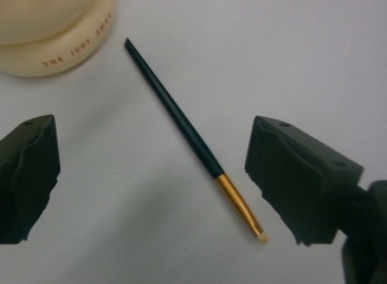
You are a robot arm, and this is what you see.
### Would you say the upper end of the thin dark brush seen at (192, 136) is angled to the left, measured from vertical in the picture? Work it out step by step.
Ends: upper (125, 40); lower (266, 242)
Result: Yes.

